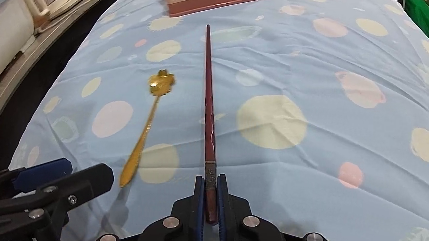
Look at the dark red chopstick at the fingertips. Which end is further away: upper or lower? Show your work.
Ends: upper (207, 25); lower (211, 224)
Axis, lower to upper (right, down, forward): x=-0.03, y=-0.79, z=0.61
Result: the upper end
